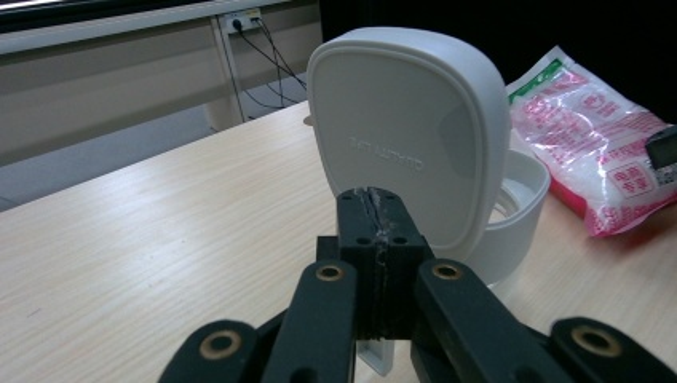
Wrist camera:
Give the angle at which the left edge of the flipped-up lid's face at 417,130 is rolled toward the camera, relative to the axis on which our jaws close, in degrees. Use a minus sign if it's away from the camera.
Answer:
-45
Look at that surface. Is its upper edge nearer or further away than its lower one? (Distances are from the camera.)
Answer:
Nearer.
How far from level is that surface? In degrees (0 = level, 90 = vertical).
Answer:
85 degrees.
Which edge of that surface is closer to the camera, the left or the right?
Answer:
Right.
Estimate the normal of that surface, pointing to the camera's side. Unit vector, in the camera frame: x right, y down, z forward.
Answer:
[-0.71, 0.51, -0.48]
